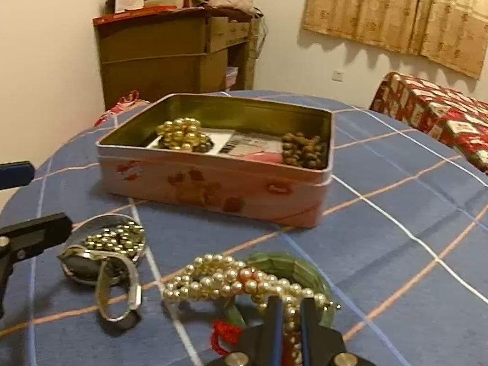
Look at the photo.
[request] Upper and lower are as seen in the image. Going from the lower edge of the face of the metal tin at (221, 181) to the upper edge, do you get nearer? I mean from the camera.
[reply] Yes
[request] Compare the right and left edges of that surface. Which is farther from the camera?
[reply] Left
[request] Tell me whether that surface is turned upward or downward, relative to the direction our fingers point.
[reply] Down
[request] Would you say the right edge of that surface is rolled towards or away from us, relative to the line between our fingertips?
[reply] Towards
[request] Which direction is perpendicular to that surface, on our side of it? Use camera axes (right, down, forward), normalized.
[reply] x=-0.27, y=0.47, z=-0.84
